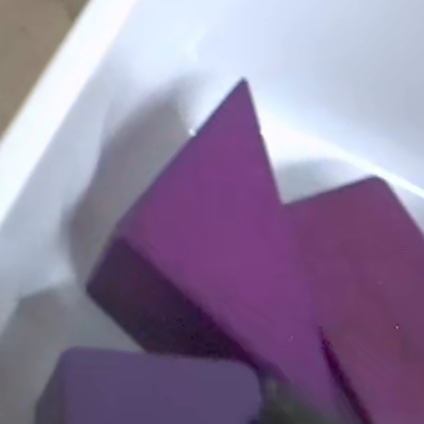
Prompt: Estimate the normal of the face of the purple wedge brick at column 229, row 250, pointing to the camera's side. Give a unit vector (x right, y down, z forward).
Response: (0.30, -0.39, -0.87)

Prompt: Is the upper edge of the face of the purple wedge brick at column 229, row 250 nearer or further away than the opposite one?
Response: Further away

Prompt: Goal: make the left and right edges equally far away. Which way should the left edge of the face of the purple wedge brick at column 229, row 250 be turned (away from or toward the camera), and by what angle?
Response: Turn it away from the camera by 20°

